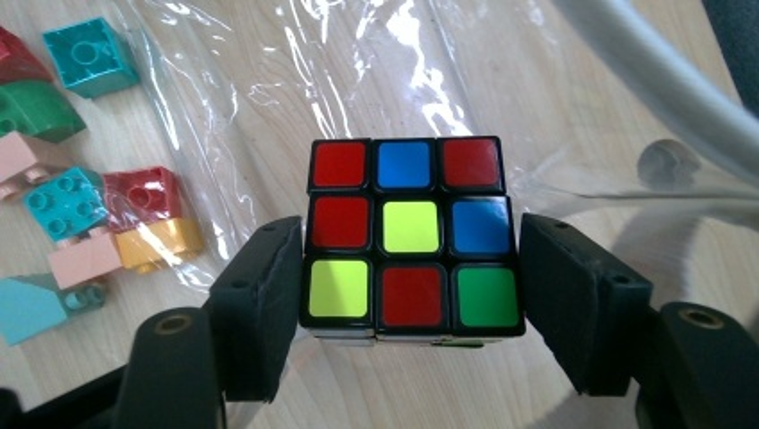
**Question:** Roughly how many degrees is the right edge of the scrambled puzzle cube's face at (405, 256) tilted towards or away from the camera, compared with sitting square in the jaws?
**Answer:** 3° towards the camera.

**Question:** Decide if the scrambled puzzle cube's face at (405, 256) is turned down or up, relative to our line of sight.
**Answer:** Up.

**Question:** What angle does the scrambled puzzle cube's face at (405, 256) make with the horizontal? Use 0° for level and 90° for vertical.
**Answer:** 26°.

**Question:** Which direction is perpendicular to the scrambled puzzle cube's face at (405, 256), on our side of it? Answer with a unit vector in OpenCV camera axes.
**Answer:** [-0.05, -0.43, -0.90]

